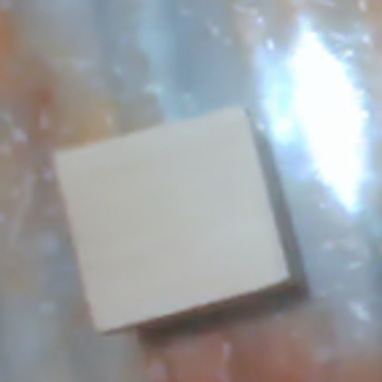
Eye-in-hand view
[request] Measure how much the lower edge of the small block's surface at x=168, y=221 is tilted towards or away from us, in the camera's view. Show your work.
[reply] Normal (right, down, forward): (-0.18, -0.08, -0.98)
Result: towards us by 3 deg
